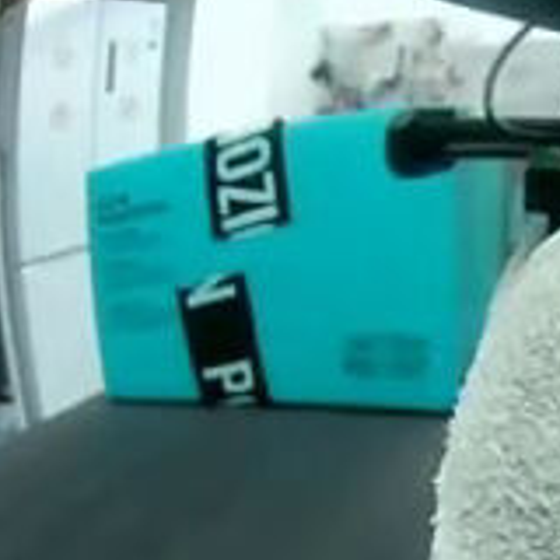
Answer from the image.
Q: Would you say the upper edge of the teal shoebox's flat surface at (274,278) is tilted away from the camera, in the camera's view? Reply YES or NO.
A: NO
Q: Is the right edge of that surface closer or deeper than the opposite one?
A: closer
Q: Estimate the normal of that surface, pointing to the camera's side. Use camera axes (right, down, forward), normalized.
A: x=-0.59, y=0.16, z=-0.79
